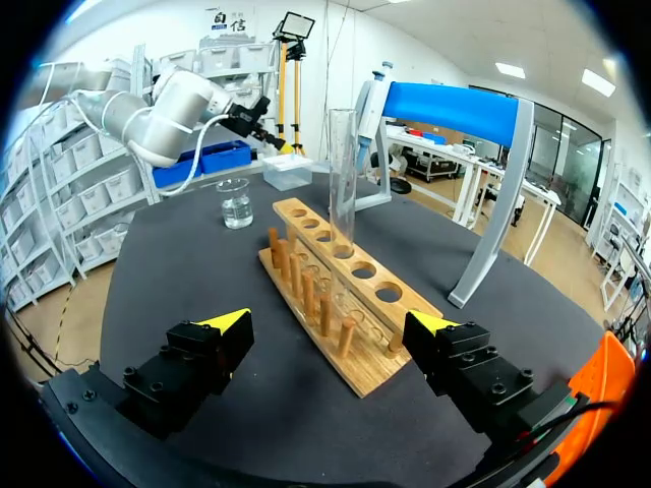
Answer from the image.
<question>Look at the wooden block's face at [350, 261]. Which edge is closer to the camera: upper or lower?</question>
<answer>the lower edge</answer>
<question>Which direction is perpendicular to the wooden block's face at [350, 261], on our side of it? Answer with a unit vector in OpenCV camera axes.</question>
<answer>[-0.03, -0.79, -0.61]</answer>
